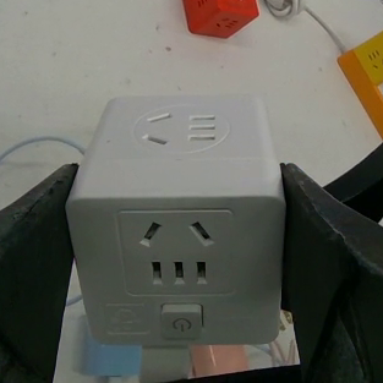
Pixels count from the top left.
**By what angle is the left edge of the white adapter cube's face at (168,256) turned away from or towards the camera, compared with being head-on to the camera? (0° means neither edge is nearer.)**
5° away from the camera

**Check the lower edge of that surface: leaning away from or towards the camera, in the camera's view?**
away from the camera

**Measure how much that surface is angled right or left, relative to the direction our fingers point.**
0°

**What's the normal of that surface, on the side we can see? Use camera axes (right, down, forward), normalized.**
[-0.02, 0.55, -0.83]

